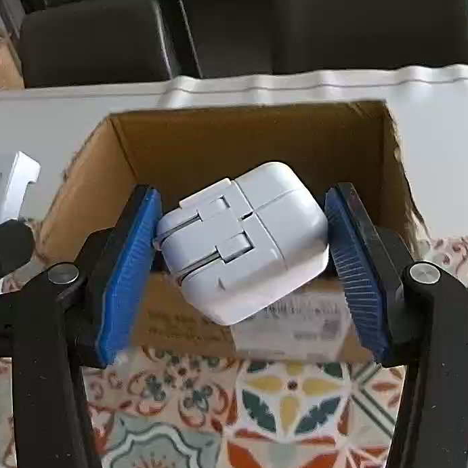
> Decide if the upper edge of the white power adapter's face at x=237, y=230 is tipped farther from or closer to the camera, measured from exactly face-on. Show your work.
Normal (right, down, forward): x=-0.16, y=-0.26, z=-0.95
Result: farther
